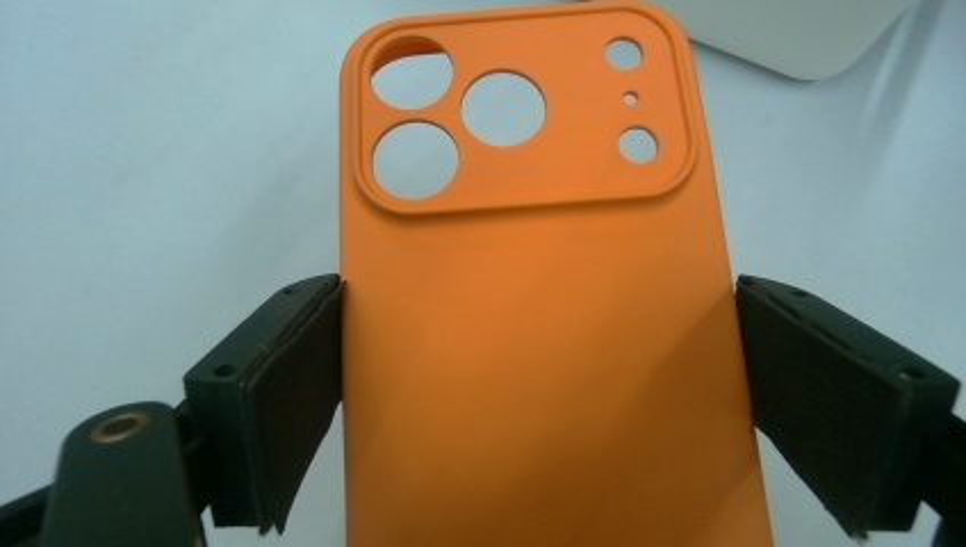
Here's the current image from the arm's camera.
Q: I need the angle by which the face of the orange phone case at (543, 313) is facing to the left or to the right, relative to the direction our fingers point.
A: Left by 1 degree.
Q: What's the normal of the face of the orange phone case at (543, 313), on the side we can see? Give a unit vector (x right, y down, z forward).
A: x=-0.02, y=-0.15, z=-0.99
